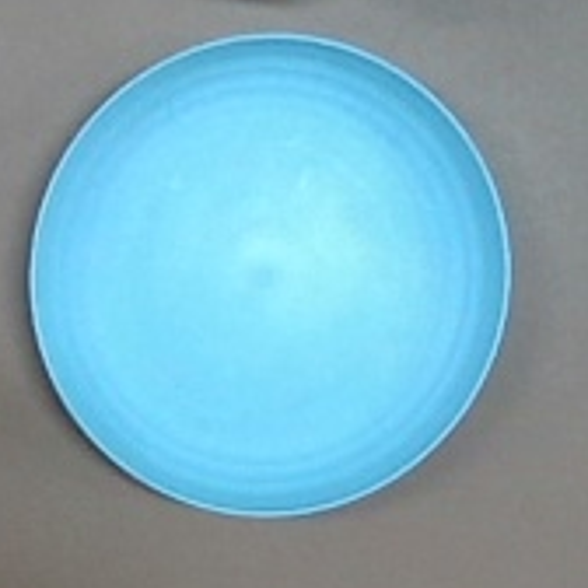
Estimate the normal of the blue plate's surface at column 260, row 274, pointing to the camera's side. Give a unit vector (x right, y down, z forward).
[0.13, 0.01, -0.99]
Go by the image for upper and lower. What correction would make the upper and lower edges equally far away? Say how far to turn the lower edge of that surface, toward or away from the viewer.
0 degrees
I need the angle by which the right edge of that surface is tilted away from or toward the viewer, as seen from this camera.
6 degrees away
